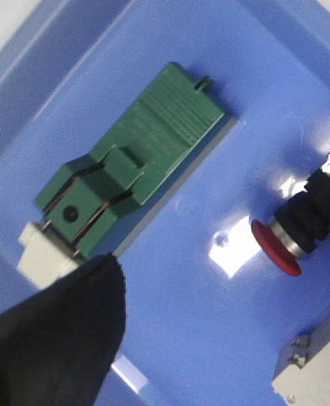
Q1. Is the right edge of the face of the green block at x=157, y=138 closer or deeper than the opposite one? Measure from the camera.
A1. Closer.

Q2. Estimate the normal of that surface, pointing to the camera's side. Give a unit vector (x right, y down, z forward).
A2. x=-0.34, y=0.05, z=-0.94

